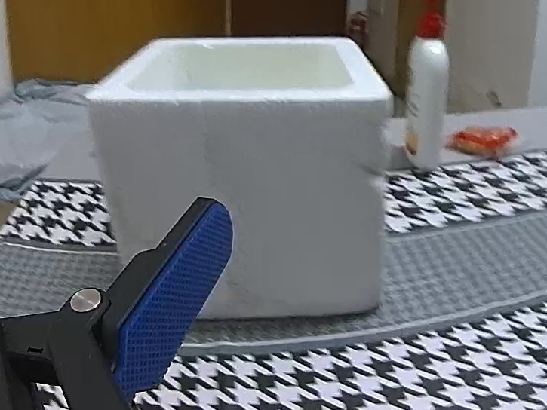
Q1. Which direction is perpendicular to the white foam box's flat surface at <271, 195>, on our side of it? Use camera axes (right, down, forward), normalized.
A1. x=0.00, y=0.52, z=-0.86

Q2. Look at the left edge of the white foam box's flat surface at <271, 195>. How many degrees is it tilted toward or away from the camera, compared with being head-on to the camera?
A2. 0°

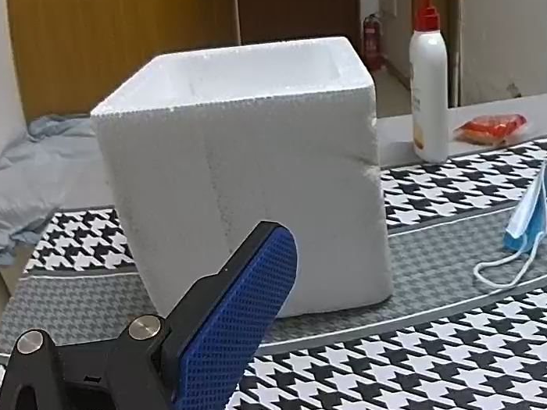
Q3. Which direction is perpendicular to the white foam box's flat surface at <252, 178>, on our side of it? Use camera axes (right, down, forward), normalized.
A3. x=-0.01, y=0.48, z=-0.88

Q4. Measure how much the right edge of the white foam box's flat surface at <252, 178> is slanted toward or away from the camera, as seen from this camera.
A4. toward by 3°

